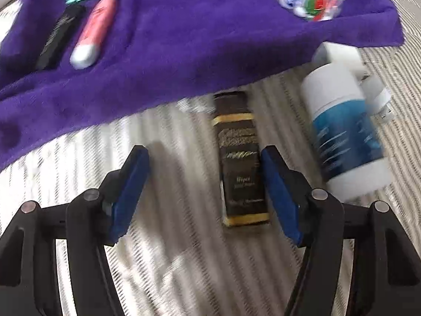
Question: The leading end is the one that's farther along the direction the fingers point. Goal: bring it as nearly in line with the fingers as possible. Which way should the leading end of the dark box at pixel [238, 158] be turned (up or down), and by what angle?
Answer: Turn it down by 35°.

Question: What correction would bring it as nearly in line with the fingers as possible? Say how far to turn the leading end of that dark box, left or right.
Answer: Turn it right by 4°.

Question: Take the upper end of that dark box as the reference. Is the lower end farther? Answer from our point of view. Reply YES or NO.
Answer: NO

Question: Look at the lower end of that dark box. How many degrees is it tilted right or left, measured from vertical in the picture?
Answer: Right by 8°.

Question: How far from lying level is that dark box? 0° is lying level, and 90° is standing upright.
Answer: 6°.

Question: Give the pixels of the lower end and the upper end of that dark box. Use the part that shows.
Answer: [247, 226] and [228, 91]

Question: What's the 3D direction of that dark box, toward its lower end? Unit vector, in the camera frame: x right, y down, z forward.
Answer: [0.08, 0.92, -0.38]

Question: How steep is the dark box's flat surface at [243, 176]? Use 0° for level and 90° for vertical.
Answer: 5°.

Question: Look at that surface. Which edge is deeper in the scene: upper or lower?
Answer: Upper.

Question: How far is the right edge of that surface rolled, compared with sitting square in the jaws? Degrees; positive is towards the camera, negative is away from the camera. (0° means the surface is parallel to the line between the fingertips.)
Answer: 3

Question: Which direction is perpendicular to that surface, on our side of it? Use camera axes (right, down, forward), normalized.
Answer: [-0.01, -0.36, -0.93]

